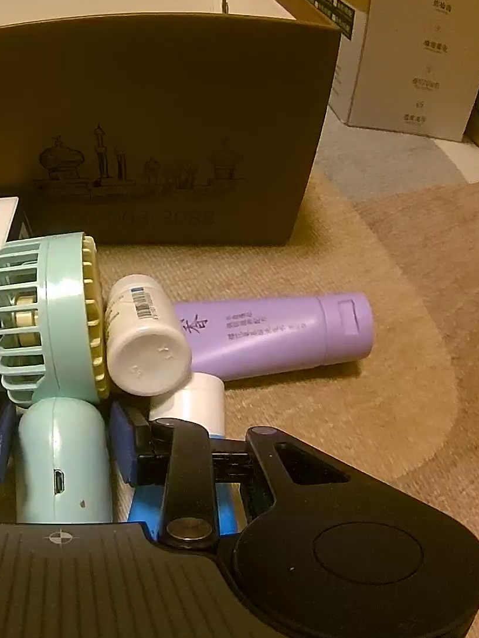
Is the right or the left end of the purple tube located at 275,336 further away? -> The right end
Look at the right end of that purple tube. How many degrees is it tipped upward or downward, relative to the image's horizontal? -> 5° upward
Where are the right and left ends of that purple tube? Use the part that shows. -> 373,326 and 176,343
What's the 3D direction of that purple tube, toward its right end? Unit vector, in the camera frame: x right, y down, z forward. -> (0.99, -0.07, 0.09)
